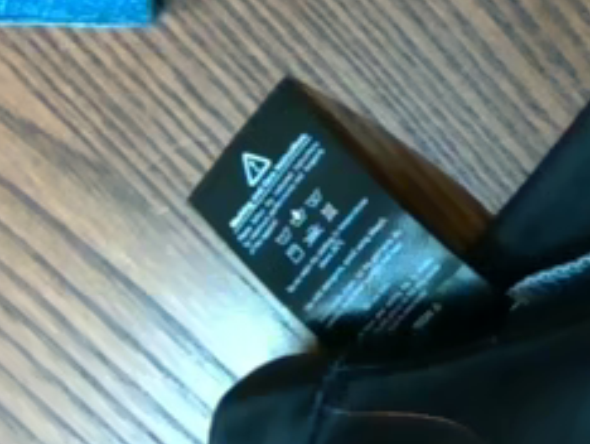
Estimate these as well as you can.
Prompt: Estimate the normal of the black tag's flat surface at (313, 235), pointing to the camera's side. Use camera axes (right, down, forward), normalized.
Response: [-0.48, 0.22, -0.85]

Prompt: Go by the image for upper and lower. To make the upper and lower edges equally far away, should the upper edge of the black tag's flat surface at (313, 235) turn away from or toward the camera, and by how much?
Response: turn it away from the camera by 15°

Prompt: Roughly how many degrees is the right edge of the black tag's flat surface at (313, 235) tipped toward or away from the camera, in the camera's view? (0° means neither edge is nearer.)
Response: toward by 28°

